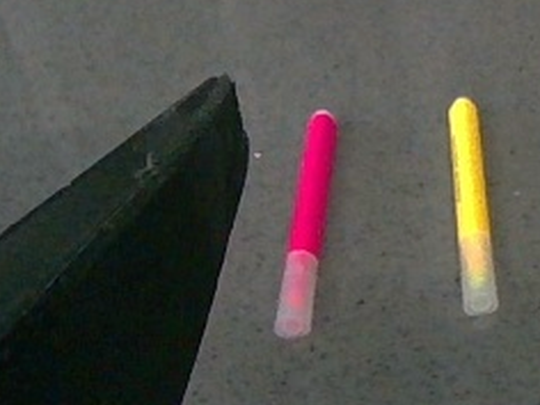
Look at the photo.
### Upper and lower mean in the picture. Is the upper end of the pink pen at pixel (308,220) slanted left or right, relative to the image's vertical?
right

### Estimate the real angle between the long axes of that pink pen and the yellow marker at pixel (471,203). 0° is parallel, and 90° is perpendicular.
4 deg

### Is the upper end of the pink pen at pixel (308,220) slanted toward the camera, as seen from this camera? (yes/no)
no

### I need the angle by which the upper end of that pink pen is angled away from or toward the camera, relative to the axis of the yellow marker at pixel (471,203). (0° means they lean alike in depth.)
2 deg toward

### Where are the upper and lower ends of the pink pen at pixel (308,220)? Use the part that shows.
(326,111) and (289,338)

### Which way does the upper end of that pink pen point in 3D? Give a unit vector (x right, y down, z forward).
(0.13, -0.77, 0.62)

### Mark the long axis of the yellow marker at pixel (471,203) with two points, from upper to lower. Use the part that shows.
(461,99) and (481,314)

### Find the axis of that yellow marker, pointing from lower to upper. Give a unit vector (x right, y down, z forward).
(0.07, -0.76, 0.64)

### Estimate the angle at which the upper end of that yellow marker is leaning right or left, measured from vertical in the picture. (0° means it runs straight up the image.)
5 deg left

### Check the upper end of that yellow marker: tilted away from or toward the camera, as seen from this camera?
away

